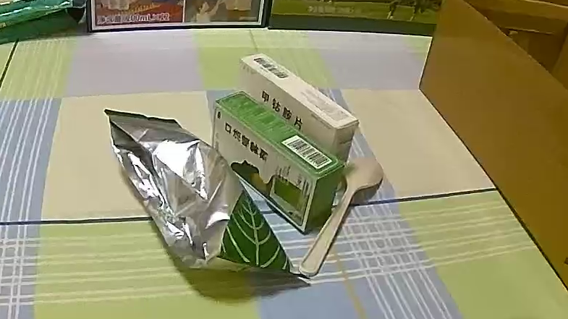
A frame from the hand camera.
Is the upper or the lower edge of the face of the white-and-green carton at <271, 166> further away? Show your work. Normal (right, down, forward): (-0.70, 0.34, -0.62)
Result: Lower
